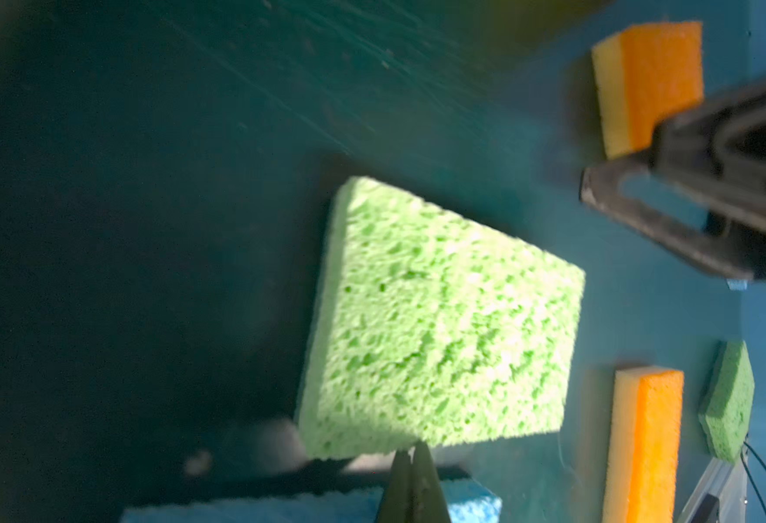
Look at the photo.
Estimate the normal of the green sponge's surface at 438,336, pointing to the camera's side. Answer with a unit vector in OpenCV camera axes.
x=0.39, y=-0.02, z=-0.92
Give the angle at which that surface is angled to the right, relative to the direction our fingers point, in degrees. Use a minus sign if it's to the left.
30
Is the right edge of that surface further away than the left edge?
yes
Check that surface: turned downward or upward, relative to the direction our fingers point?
upward
